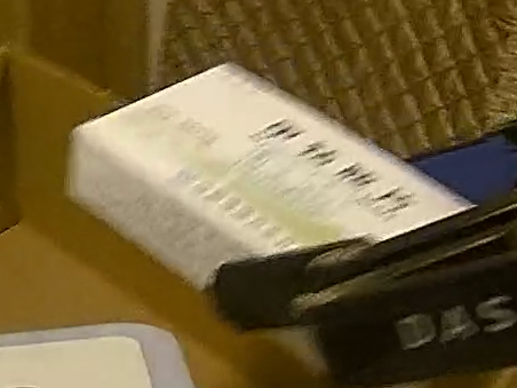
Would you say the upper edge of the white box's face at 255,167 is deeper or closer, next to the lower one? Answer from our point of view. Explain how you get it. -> Normal (right, down, forward): (0.20, -0.77, -0.60)
Result: deeper
